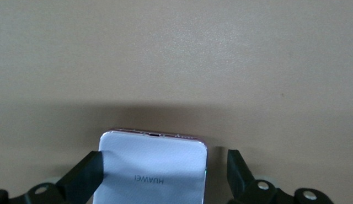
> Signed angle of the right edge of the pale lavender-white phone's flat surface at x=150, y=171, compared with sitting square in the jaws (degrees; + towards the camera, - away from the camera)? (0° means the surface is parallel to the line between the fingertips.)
-1
